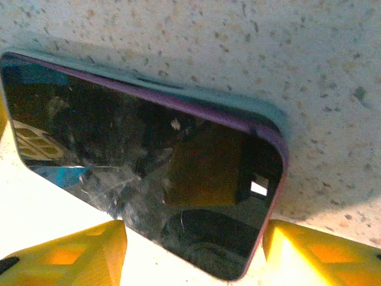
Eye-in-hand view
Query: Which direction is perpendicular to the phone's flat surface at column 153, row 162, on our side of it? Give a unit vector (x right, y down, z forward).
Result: [-0.42, 0.34, -0.84]
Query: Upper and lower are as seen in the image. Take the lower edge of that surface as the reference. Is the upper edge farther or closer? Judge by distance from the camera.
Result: Closer
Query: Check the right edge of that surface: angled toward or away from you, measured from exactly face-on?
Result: Toward
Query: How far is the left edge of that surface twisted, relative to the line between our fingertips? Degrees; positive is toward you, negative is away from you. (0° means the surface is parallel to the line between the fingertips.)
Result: -25
